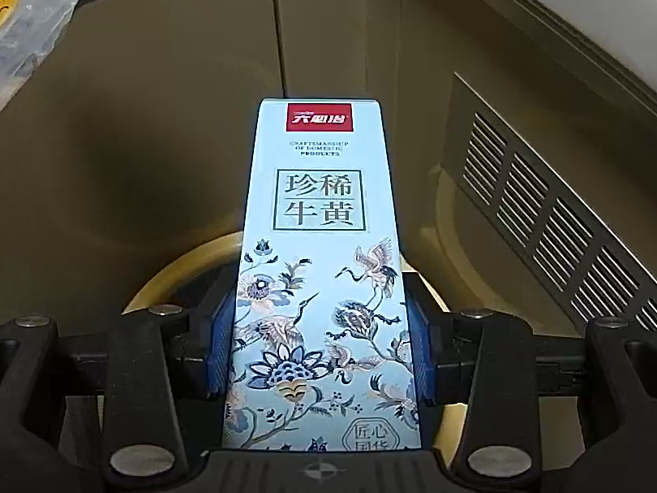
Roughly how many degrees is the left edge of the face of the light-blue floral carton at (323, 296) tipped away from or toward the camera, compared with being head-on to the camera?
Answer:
1 degree toward the camera
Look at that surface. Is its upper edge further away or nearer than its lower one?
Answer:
Further away
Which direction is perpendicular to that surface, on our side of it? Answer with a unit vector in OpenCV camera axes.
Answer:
(0.02, -0.68, -0.74)
